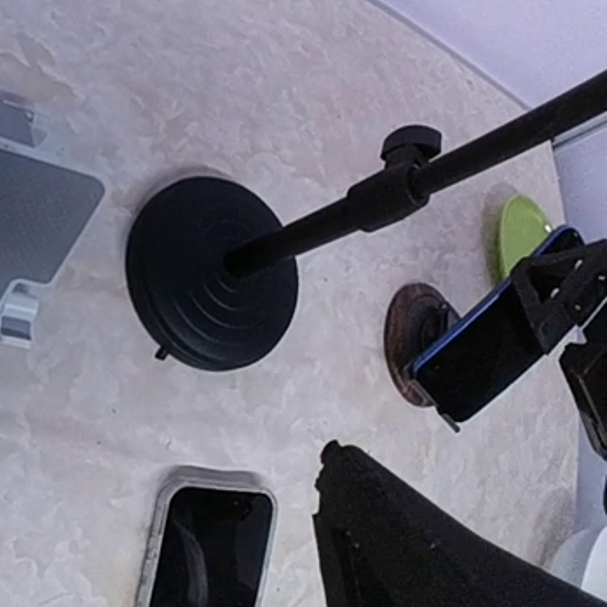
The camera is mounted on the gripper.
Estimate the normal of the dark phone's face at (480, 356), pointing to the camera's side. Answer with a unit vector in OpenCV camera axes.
(-0.23, 0.05, -0.97)
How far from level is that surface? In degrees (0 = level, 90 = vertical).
58 degrees.
